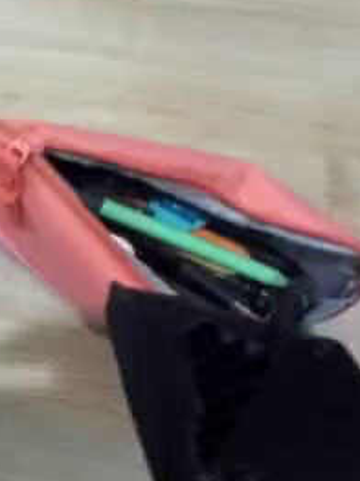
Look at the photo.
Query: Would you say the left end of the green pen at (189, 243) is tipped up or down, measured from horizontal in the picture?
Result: up
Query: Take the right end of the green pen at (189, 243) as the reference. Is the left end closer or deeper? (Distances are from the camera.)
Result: closer
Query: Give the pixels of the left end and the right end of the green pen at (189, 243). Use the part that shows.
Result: (99, 206) and (287, 284)
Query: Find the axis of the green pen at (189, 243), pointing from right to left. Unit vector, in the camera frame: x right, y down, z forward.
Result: x=-0.89, y=-0.40, z=-0.22
